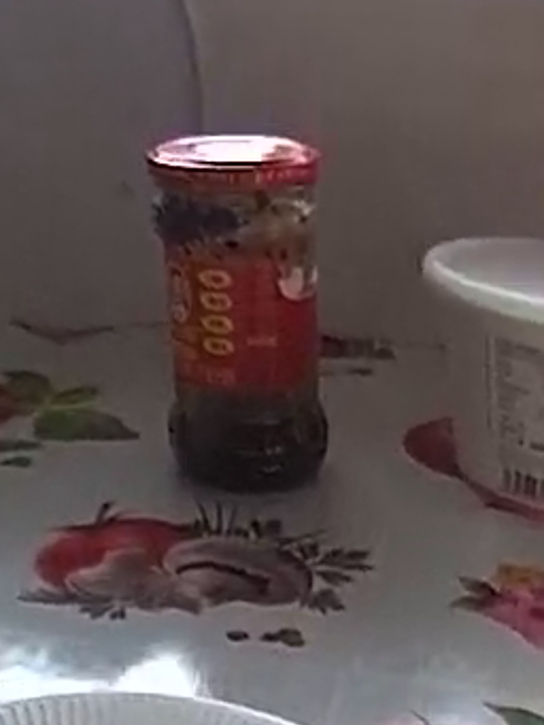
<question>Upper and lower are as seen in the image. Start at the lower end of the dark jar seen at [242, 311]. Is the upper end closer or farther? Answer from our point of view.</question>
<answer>closer</answer>
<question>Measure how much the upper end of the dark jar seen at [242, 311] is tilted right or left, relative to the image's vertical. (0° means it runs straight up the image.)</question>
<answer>left by 5 degrees</answer>
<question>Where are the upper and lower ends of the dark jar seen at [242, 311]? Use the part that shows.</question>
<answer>[223, 133] and [255, 490]</answer>
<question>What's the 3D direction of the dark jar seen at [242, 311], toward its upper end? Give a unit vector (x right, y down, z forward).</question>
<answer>x=-0.04, y=-0.94, z=-0.34</answer>
